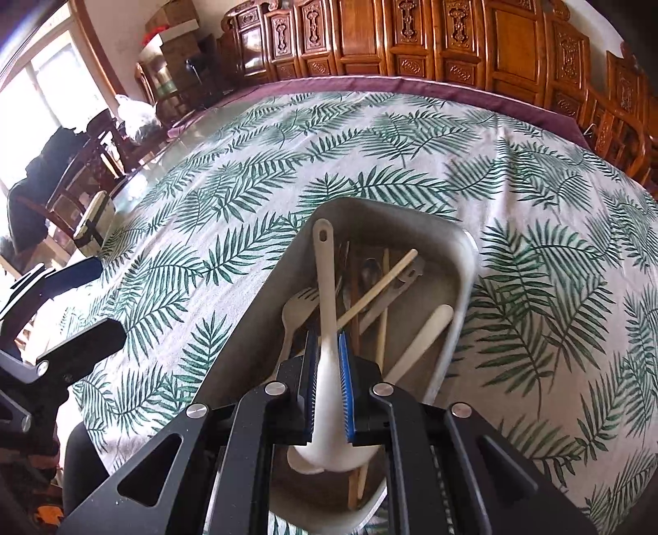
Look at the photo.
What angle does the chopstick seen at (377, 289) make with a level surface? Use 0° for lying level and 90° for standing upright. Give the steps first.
Ends: right (416, 250); left (336, 327)
Axis, left to right (right, down, forward): [0.74, -0.64, 0.22]
Up: [-0.20, -0.55, -0.81]
Result: 2 degrees.

